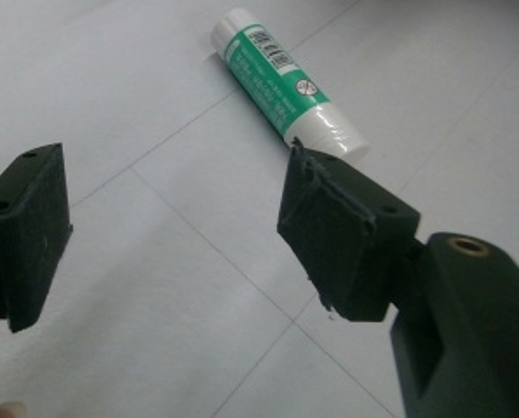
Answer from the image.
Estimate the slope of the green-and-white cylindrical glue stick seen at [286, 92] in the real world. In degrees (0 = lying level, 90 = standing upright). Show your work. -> Ends: upper [220, 20]; lower [352, 164]
Axis, lower to upper (right, down, forward): (-0.55, -0.79, 0.27)
Up: (0.31, -0.48, -0.82)
Result: 1°.
